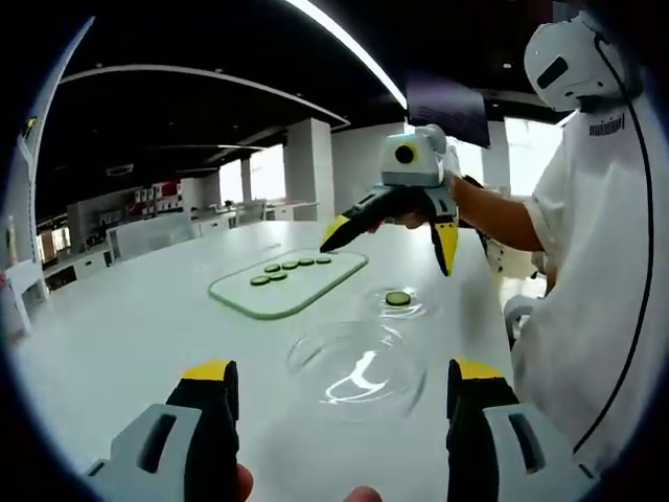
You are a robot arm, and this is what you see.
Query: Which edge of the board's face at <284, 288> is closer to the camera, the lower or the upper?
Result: lower
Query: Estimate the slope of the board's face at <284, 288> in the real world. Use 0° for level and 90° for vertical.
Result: 1 degree
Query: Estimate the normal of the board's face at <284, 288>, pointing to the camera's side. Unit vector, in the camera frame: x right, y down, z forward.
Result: [-0.06, -0.97, -0.25]
